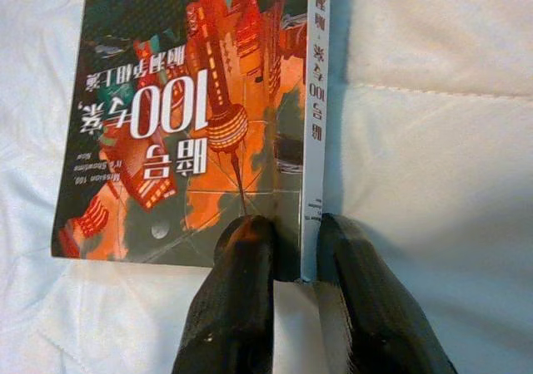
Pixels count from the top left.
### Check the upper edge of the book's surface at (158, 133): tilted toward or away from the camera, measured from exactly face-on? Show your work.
Normal (right, down, forward): [-0.49, -0.17, -0.85]
Result: away

